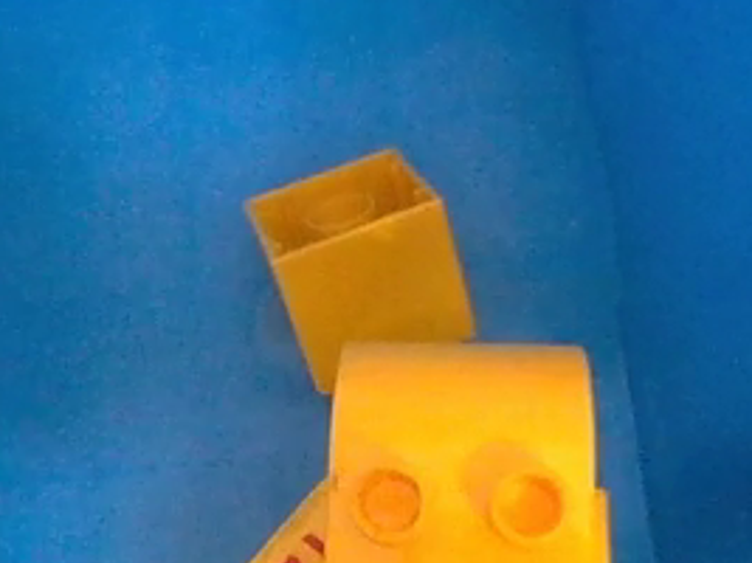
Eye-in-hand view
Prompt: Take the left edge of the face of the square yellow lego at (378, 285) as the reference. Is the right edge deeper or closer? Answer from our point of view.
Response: deeper

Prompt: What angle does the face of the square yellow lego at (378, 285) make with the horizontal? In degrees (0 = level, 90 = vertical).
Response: 40 degrees

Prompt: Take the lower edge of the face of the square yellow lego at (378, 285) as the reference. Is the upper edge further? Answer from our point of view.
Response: no

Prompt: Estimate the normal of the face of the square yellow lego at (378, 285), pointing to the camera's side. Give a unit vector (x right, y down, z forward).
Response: (0.25, 0.37, -0.90)

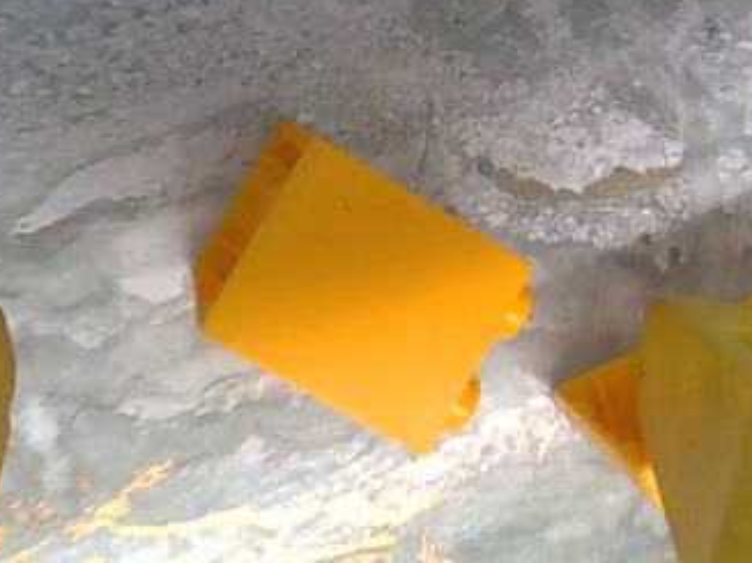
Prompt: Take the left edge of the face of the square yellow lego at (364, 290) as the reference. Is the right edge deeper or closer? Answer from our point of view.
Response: deeper

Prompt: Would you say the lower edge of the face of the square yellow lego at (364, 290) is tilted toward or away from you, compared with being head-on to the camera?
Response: away

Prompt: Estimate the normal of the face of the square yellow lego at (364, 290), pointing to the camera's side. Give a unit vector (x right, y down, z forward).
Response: (0.22, 0.28, -0.93)

